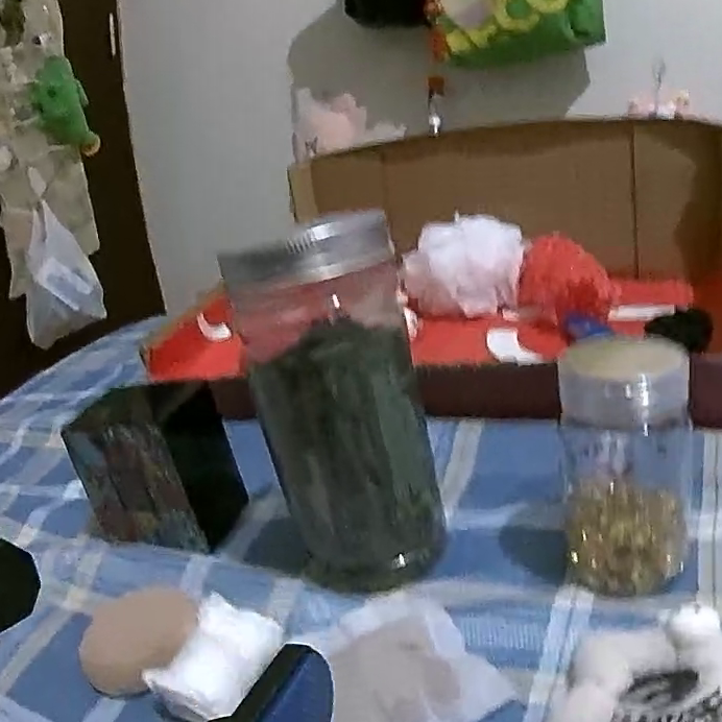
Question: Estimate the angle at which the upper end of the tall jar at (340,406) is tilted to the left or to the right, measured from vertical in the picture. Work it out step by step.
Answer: Ends: upper (304,221); lower (388,588)
Result: left by 13 deg

